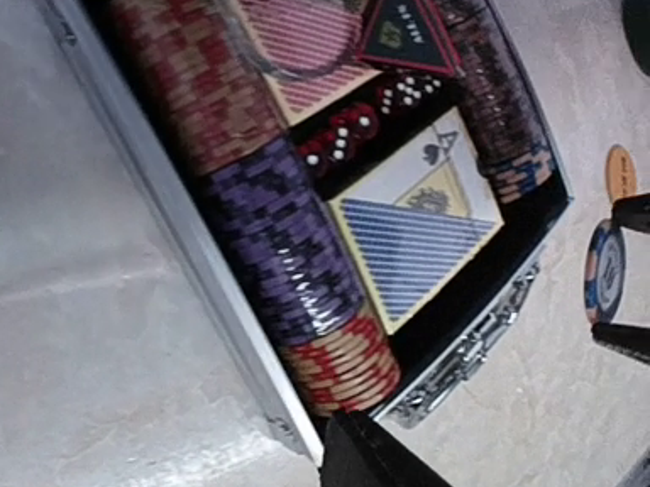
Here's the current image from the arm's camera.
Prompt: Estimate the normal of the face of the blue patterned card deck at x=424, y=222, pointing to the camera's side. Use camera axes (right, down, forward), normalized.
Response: x=0.58, y=0.00, z=-0.82

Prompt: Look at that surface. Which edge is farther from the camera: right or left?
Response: the right edge

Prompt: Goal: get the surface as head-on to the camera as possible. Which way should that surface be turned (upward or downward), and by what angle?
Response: turn it downward by 3°

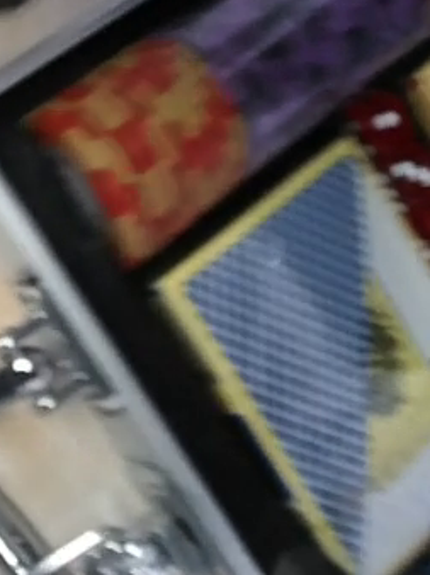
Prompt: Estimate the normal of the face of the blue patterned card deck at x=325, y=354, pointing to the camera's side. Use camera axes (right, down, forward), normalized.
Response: x=0.46, y=-0.09, z=-0.88

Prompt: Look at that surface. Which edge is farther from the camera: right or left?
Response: the right edge

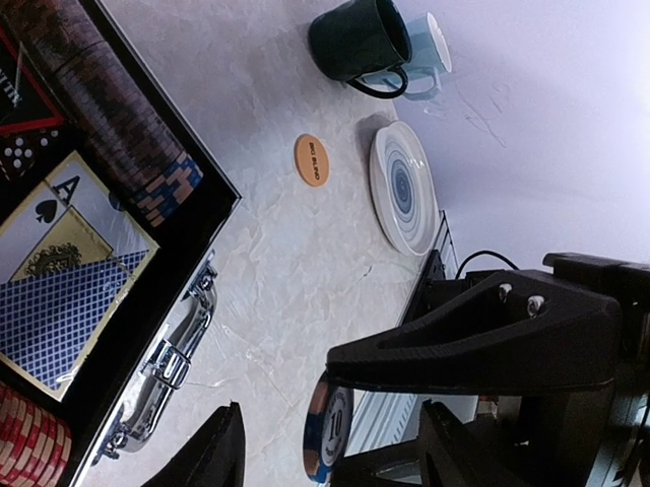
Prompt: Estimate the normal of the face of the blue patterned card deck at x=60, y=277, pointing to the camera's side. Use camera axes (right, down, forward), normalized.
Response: x=0.82, y=-0.10, z=-0.56

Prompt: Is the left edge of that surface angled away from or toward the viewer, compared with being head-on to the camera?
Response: toward the viewer

